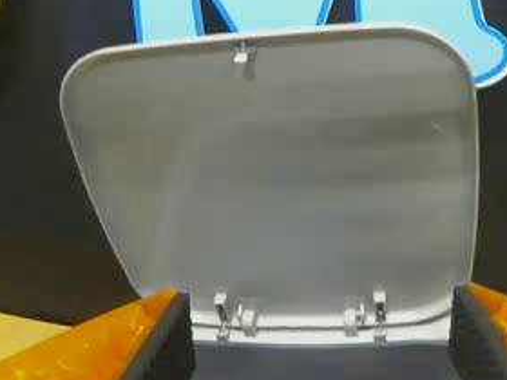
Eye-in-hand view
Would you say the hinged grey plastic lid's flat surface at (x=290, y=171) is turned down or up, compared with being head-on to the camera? Down.
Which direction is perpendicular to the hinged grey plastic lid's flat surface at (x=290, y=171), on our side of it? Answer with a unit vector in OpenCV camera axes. x=-0.17, y=0.60, z=-0.78
